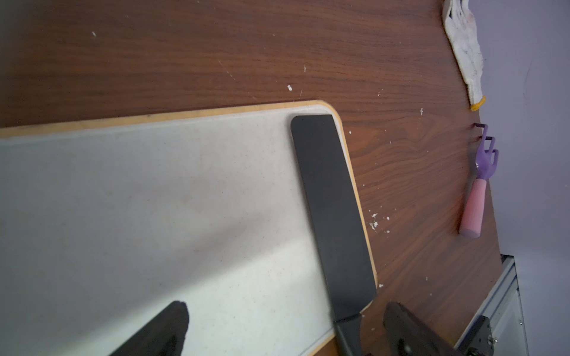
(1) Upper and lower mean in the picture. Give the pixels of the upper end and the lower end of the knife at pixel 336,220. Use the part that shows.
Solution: 311,111 and 366,355
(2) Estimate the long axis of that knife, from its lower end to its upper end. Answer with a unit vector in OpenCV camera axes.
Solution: [-0.25, -0.97, -0.02]
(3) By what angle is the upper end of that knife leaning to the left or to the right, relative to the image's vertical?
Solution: left by 13 degrees
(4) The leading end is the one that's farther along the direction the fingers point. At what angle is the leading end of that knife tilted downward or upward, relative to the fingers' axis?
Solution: up by 67 degrees
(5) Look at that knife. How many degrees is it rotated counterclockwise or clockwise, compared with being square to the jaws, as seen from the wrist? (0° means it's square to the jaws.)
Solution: CCW by 15 degrees
